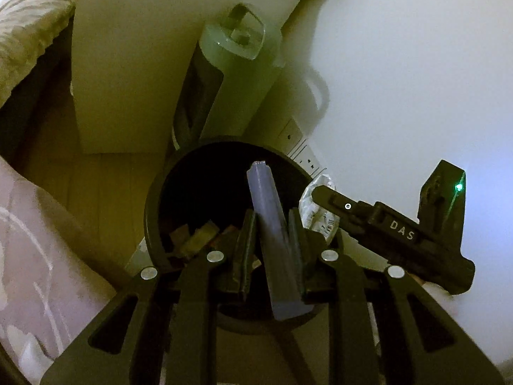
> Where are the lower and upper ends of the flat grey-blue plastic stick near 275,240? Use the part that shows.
292,318 and 258,161
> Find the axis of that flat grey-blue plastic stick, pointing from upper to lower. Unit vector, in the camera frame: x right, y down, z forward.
[0.14, 0.80, -0.58]
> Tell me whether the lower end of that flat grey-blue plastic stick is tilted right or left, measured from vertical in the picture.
right
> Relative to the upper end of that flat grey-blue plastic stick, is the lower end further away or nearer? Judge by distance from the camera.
nearer
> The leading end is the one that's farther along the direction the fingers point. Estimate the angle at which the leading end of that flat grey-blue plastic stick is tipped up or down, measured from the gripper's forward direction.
up by 31 degrees
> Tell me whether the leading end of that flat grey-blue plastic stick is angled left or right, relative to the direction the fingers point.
left
